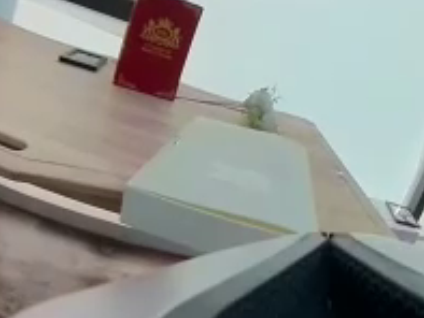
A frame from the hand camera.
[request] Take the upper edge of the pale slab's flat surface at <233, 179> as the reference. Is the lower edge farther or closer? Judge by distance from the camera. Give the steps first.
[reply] Normal (right, down, forward): (0.22, -0.88, -0.42)
Result: closer
